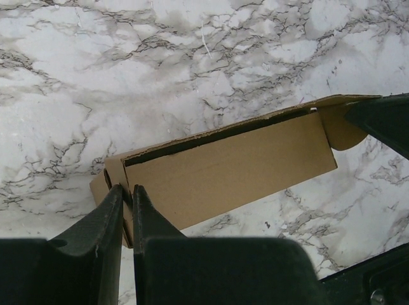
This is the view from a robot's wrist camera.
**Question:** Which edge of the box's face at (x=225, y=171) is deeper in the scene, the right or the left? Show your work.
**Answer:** Normal (right, down, forward): [0.52, -0.01, -0.86]
Result: the right edge

